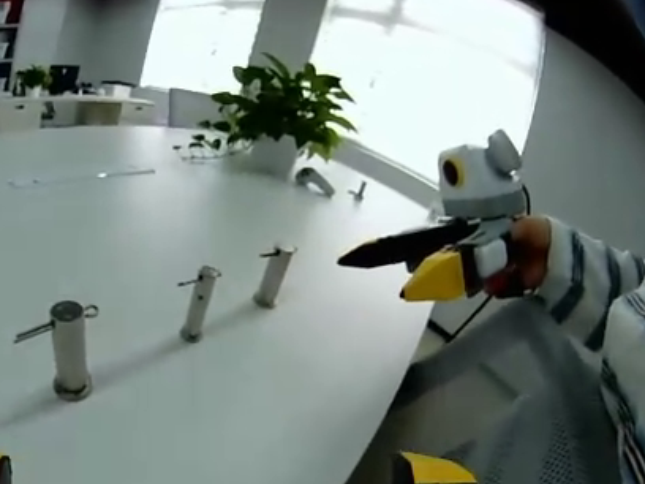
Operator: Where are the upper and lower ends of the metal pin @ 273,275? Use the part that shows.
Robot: 284,243 and 262,306
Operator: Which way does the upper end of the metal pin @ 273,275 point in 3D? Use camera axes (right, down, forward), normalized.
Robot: (0.36, -0.89, -0.28)
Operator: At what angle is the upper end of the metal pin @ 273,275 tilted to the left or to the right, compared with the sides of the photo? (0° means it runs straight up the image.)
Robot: 20° right
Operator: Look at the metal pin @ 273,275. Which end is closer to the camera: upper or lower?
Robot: upper
